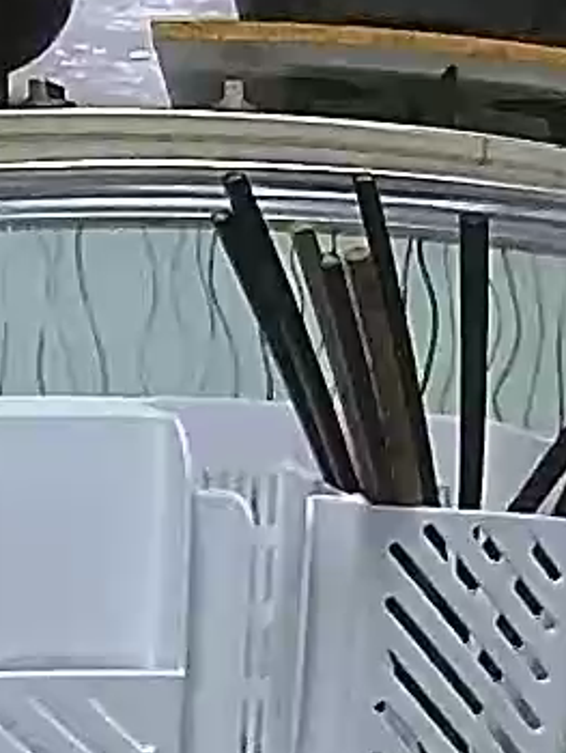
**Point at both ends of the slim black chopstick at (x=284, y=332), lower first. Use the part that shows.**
(x=342, y=492) and (x=220, y=175)

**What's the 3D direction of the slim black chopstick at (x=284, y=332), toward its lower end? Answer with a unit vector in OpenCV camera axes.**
[0.31, 0.93, 0.19]

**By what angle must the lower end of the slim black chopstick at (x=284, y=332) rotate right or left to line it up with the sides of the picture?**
turn it 21° left

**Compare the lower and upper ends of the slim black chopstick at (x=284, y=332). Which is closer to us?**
upper

